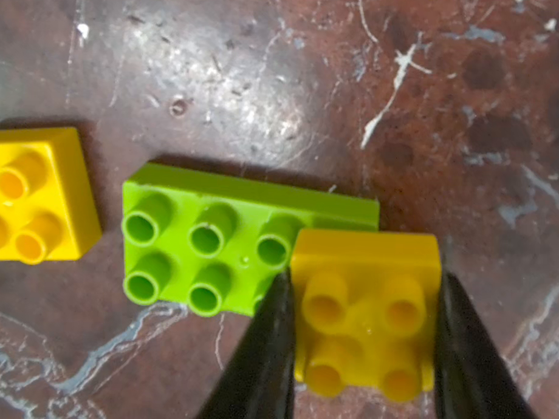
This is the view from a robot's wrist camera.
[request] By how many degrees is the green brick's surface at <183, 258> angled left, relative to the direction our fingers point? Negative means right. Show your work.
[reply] Normal (right, down, forward): x=-0.25, y=0.48, z=-0.84
Fingers: x=0.16, y=-0.71, z=0.68
Result: 4
